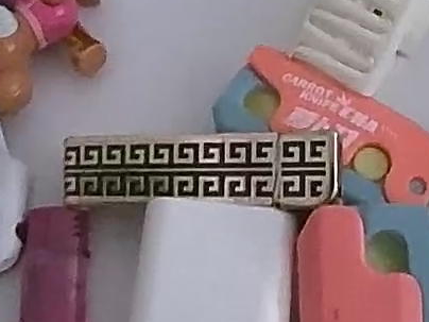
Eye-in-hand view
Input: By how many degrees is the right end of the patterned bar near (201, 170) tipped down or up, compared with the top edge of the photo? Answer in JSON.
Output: {"direction": "none", "degrees": 0}
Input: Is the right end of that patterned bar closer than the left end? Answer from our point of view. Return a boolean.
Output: True
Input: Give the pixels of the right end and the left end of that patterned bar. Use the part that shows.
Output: (340, 170) and (62, 170)
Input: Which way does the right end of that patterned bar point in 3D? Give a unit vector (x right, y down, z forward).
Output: (0.96, -0.01, -0.27)
